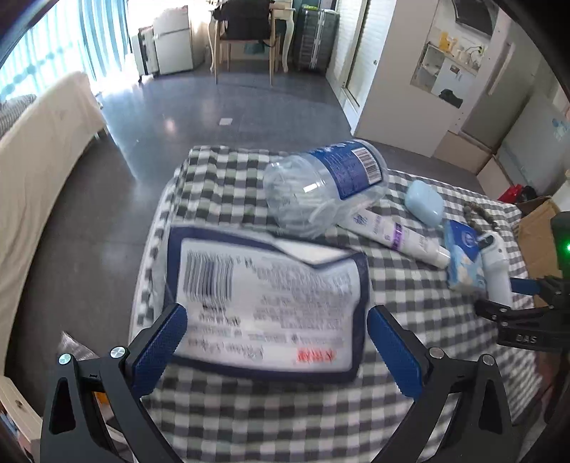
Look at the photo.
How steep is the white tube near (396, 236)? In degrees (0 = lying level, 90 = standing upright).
9°
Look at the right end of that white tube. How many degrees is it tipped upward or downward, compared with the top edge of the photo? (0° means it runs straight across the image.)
24° down
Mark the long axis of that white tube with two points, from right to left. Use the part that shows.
(449, 261) and (341, 214)
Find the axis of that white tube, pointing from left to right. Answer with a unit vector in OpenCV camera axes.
x=0.89, y=0.36, z=-0.29
